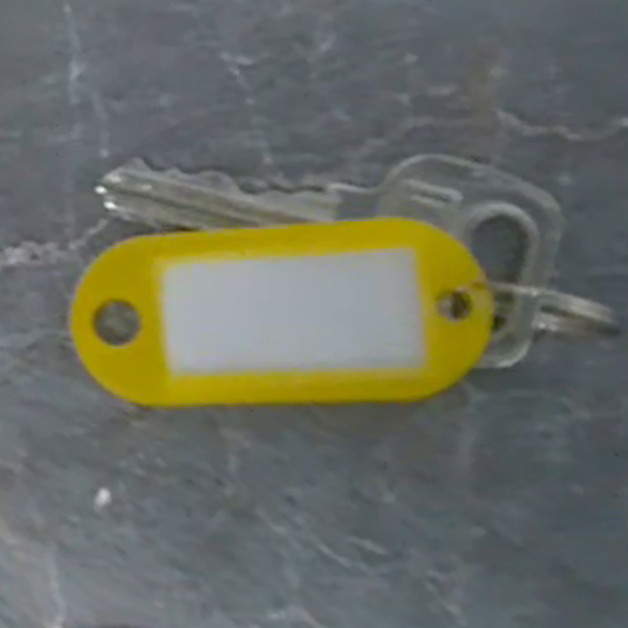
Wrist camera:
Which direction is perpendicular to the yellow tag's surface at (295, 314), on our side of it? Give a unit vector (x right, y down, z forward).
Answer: x=0.05, y=-0.08, z=-1.00
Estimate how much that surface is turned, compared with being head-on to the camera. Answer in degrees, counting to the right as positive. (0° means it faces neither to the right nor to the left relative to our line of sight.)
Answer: 2
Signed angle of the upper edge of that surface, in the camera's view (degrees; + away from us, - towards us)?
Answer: 4
